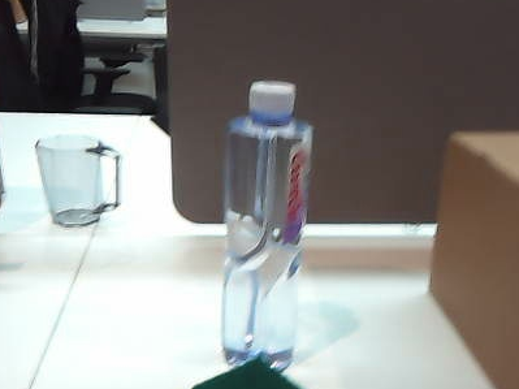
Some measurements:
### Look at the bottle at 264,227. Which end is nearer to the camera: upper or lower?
the upper end

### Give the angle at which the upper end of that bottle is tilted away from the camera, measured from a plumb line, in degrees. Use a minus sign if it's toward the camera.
0

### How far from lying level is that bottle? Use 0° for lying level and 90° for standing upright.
90°

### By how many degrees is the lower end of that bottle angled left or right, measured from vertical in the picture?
3° left

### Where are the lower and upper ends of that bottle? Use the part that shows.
257,368 and 271,81

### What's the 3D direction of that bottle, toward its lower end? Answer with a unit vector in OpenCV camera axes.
[-0.04, 0.95, 0.32]

